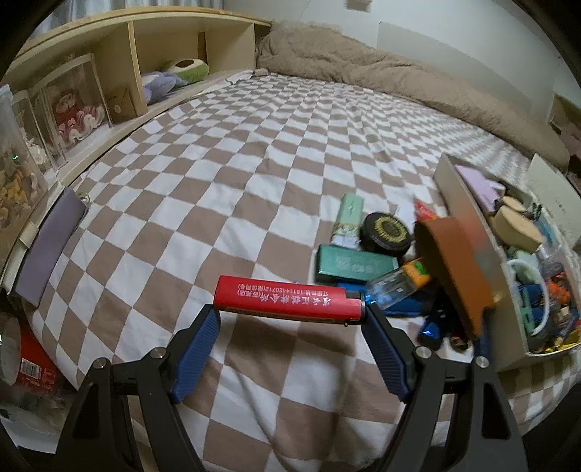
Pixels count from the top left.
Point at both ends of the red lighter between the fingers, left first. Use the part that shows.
column 215, row 291 and column 364, row 308
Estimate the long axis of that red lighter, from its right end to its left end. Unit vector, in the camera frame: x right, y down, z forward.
(-0.99, -0.11, 0.02)
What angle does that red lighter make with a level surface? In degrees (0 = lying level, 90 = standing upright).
2 deg
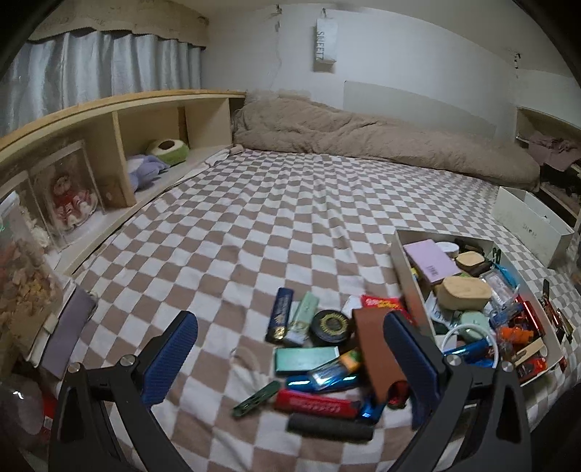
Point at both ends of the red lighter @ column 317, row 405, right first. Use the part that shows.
column 359, row 411 and column 276, row 397
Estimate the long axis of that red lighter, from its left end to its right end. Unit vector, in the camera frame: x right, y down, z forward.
(0.97, 0.20, -0.14)
